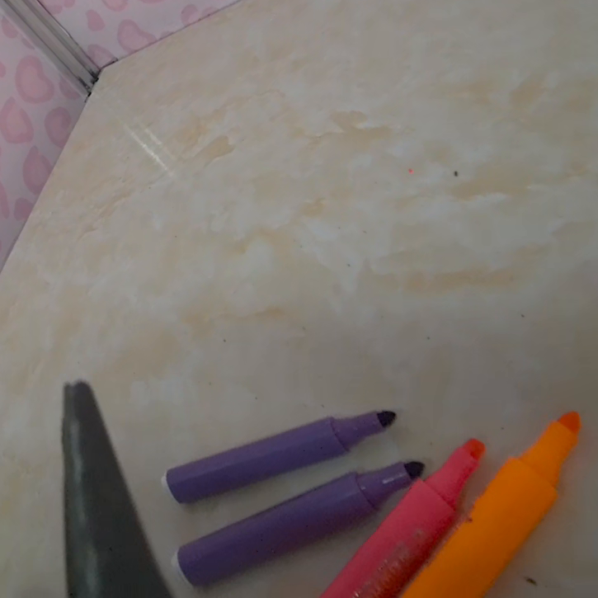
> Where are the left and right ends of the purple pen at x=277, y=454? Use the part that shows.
x=167, y=491 and x=395, y=414
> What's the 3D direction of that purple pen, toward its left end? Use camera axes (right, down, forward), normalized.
x=-0.86, y=0.45, z=0.23
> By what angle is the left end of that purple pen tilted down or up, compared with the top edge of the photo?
19° down
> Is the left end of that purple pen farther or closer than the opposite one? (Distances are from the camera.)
farther
